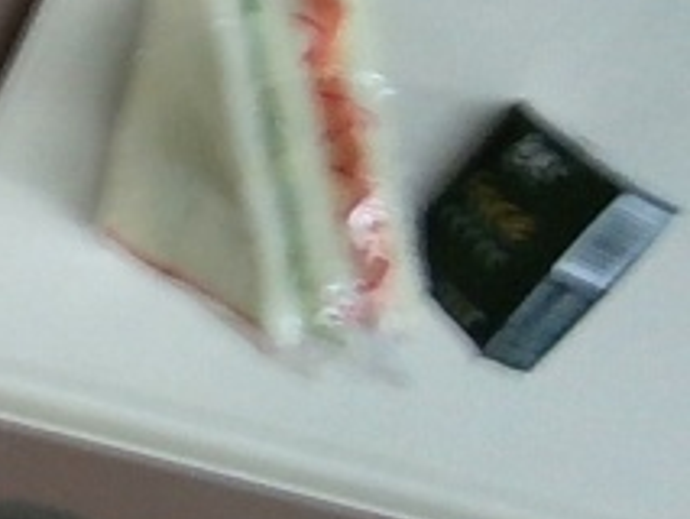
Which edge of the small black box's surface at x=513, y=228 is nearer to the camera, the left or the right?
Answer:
Right.
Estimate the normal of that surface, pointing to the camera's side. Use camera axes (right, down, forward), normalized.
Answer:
(-0.66, -0.30, -0.69)
